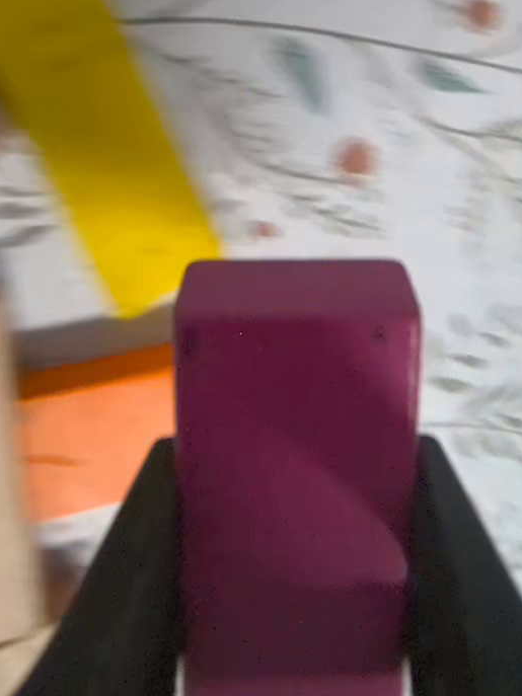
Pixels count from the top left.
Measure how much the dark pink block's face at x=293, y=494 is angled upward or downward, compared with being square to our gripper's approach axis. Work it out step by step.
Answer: Normal (right, down, forward): (-0.02, 0.45, -0.89)
Fingers: (0.03, -0.73, 0.69)
Result: up by 20°
